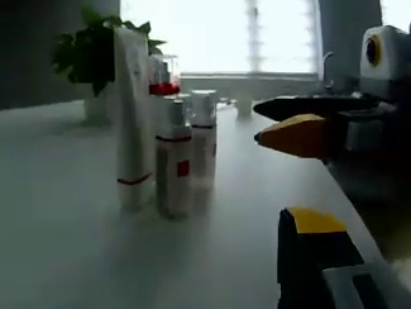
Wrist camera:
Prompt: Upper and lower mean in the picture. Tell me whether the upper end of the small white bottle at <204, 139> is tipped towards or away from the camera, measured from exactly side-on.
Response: Towards the camera.

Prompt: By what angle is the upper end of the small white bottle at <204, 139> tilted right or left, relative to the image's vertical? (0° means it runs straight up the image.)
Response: Right by 1 deg.

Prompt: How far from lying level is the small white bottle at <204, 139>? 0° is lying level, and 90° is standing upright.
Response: 85 deg.

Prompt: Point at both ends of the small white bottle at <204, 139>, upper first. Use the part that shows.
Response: <204, 90> and <203, 188>

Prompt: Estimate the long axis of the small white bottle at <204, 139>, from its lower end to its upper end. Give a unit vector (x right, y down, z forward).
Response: x=0.01, y=-0.98, z=-0.22

